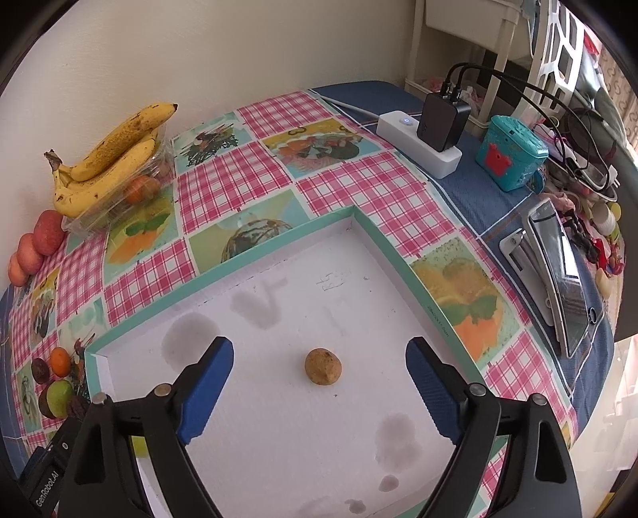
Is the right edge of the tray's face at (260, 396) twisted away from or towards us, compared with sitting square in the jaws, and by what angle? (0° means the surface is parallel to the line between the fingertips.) 2° towards us
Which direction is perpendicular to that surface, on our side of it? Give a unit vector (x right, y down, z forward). (-0.03, -0.48, -0.87)
